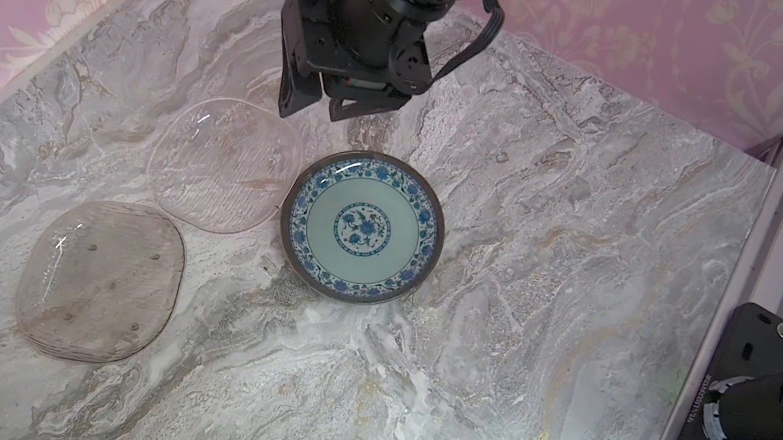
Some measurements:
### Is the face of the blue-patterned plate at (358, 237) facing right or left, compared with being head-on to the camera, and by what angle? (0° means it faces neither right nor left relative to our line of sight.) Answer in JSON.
{"direction": "right", "degrees": 4}

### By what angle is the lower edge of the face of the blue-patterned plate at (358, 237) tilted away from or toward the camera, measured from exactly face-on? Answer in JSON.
{"direction": "toward", "degrees": 28}

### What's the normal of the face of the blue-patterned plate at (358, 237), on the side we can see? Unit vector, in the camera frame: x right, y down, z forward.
[0.13, -0.50, -0.86]

